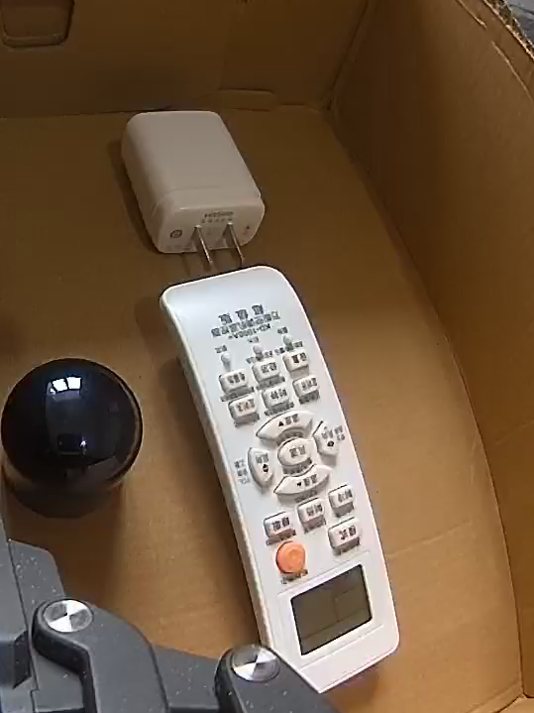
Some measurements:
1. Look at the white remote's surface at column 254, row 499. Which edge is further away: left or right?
the right edge
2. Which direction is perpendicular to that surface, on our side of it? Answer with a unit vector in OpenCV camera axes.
(0.44, -0.33, -0.84)
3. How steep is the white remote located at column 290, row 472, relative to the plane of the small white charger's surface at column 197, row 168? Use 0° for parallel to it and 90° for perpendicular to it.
5°
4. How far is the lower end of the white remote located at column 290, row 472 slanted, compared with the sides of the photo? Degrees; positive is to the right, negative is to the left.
17
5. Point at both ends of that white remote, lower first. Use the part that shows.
column 338, row 684 and column 214, row 266
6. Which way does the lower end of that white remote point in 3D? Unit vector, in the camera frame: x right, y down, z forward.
(0.37, 0.91, -0.16)
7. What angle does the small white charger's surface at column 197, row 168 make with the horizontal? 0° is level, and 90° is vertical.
3°
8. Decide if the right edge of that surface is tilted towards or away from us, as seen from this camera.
away from us
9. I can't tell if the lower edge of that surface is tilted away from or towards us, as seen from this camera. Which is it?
towards us
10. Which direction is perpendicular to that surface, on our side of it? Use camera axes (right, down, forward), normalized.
(0.38, -0.40, -0.83)
